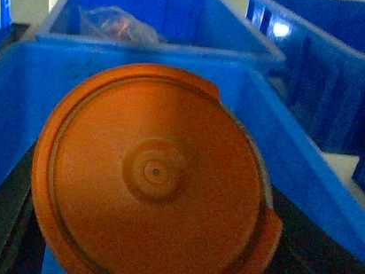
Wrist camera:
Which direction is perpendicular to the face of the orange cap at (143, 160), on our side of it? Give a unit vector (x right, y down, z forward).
[0.21, -0.04, -0.98]
